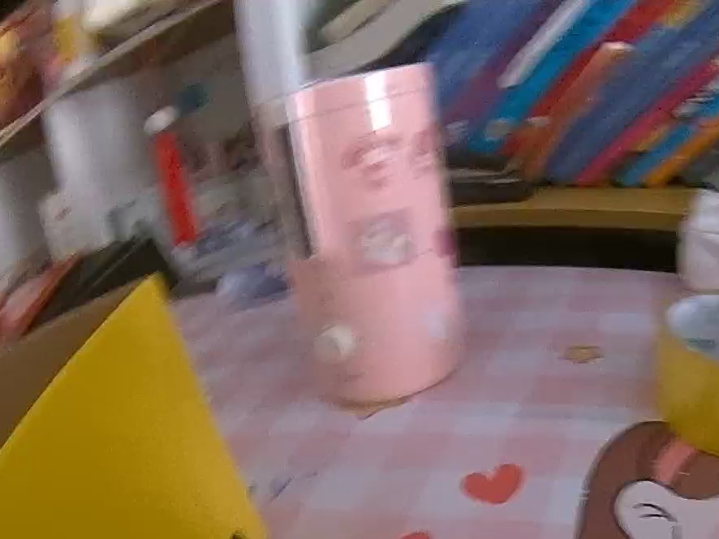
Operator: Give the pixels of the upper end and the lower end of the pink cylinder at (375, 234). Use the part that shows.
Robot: (363, 71) and (397, 398)
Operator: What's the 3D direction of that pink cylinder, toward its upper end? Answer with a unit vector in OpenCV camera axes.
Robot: [-0.16, -0.95, -0.27]
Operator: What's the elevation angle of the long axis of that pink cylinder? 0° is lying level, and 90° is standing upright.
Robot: 86°.
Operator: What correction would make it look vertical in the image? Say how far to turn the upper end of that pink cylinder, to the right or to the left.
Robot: Turn it 6° to the right.
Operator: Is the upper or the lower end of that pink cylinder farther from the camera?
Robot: The lower end.
